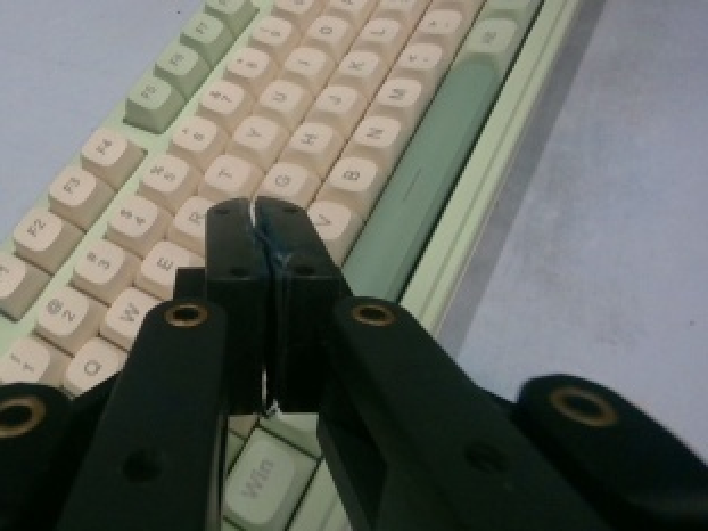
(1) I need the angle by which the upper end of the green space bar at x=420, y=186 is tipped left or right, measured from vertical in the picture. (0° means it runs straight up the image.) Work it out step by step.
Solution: Ends: upper x=487, y=57; lower x=362, y=297
Result: 28 deg right.
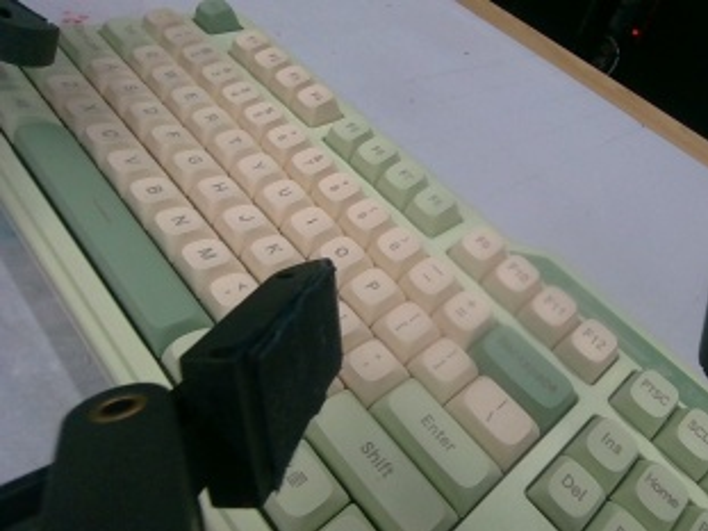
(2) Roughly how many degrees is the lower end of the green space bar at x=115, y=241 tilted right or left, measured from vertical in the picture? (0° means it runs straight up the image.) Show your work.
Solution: Ends: lower x=186, y=341; upper x=30, y=123
Result: 36 deg right.
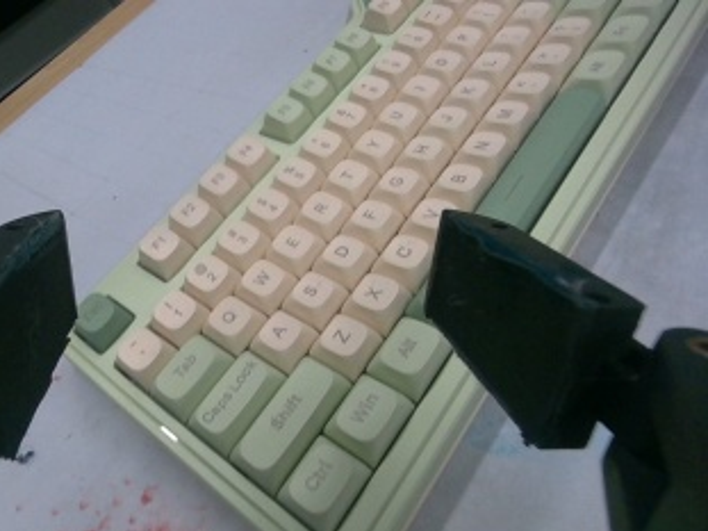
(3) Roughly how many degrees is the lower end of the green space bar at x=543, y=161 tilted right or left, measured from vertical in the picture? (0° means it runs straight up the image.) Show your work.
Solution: Ends: lower x=499, y=223; upper x=593, y=90
Result: 35 deg left.
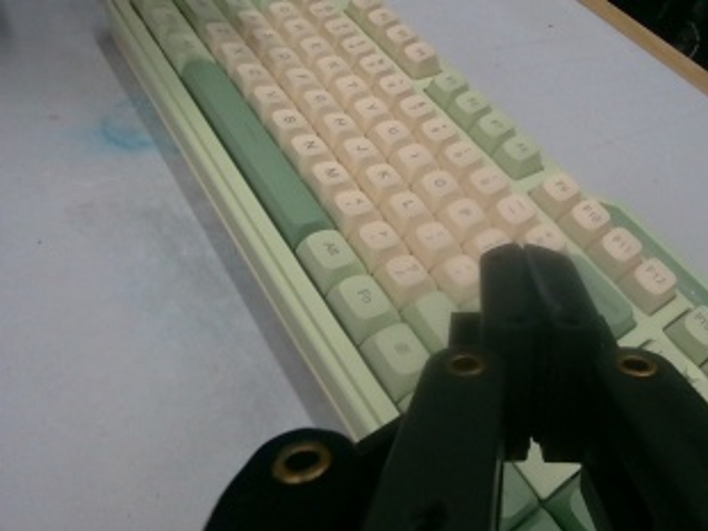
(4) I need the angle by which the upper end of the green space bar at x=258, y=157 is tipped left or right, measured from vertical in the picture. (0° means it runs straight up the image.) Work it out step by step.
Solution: Ends: upper x=194, y=60; lower x=314, y=240
Result: 34 deg left.
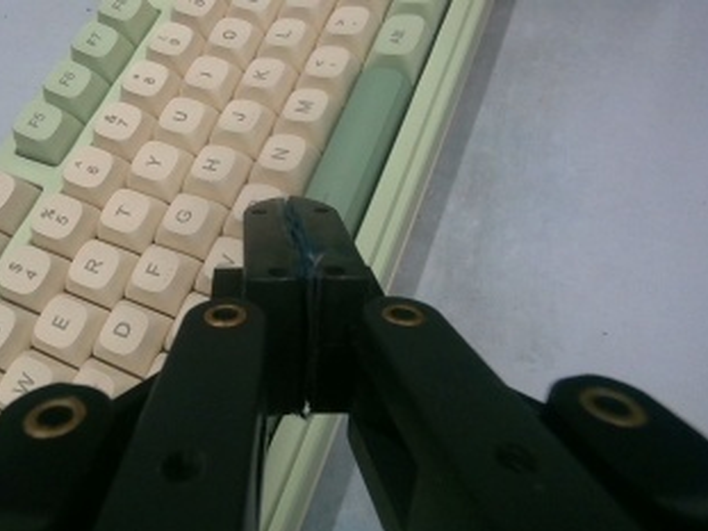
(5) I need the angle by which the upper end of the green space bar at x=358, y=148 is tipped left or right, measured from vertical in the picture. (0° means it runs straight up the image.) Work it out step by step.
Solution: Ends: upper x=391, y=69; lower x=327, y=221
Result: 23 deg right.
